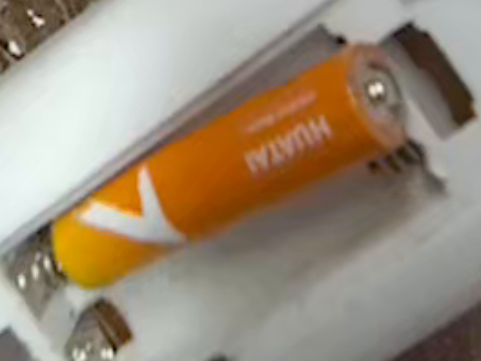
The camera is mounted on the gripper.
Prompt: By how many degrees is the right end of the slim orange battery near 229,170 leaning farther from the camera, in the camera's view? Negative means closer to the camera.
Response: -27

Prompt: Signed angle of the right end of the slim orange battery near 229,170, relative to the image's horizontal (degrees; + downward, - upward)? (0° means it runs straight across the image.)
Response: -29

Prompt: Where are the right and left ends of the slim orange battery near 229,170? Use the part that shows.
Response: 396,78 and 57,265

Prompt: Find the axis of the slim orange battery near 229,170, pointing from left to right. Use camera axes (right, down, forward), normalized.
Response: [0.80, -0.40, -0.44]

